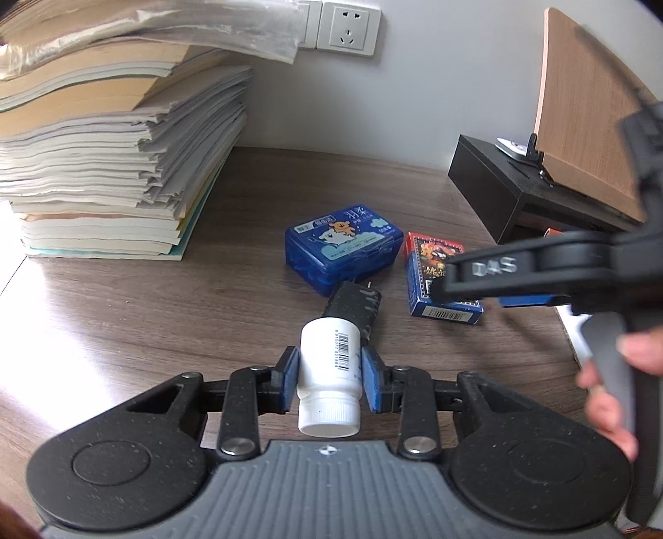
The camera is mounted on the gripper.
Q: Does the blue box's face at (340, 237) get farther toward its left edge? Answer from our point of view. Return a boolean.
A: false
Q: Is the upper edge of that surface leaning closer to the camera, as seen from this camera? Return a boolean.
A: false
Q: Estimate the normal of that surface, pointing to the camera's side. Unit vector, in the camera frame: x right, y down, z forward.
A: [0.14, -0.73, -0.67]
